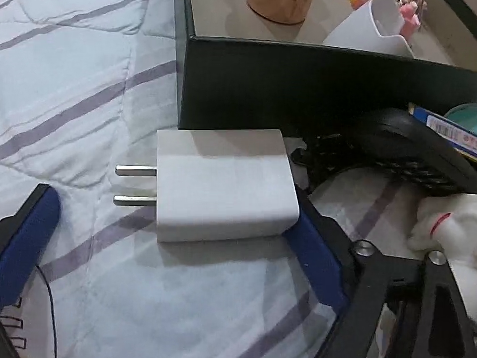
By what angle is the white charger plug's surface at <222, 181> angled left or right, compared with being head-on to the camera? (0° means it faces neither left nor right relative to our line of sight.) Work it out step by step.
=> Normal (right, down, forward): (0.23, -0.42, -0.88)
Result: 11° right
